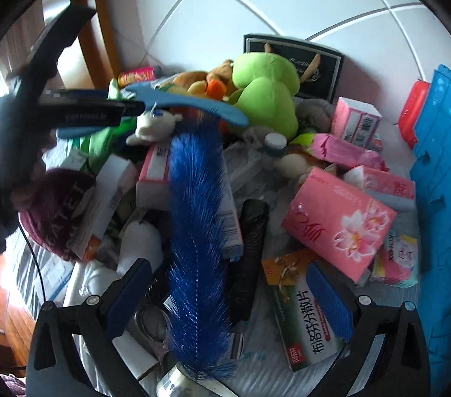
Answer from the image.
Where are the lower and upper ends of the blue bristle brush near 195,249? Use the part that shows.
205,379 and 197,116
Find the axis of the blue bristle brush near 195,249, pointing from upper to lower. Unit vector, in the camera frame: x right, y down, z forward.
x=0.06, y=0.92, z=-0.38
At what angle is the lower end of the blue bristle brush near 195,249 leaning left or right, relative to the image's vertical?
2 deg right.
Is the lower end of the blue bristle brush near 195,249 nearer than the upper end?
Yes.
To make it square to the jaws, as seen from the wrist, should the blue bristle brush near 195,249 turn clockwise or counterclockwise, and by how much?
Turn it 4 deg clockwise.
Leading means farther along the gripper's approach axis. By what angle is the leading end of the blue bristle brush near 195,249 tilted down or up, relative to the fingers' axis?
55 deg up.
